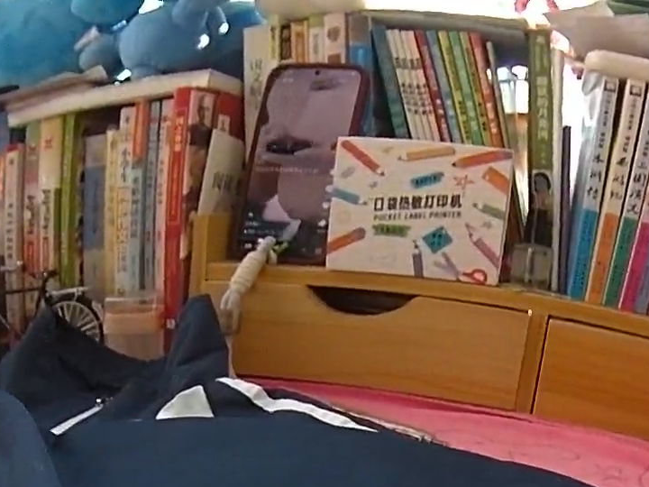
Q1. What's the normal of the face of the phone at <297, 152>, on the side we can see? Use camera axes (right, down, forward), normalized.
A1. (-0.29, -0.15, -0.95)

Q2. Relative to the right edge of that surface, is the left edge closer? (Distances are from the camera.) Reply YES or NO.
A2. NO

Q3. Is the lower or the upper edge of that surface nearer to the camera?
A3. Lower.

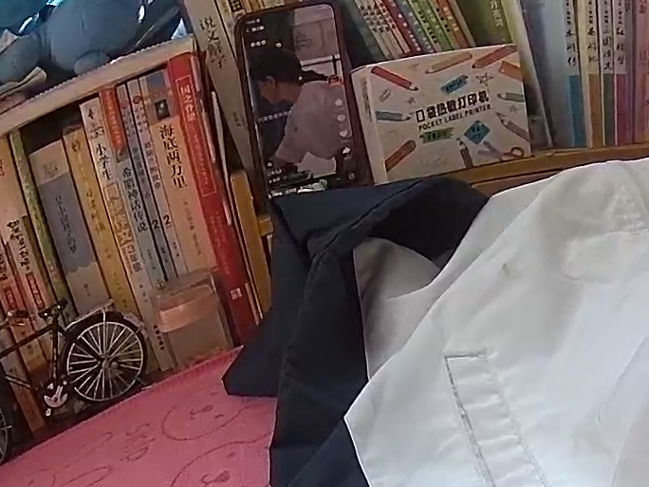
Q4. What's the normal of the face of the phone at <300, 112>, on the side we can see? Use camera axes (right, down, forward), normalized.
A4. (0.10, -0.03, -0.99)

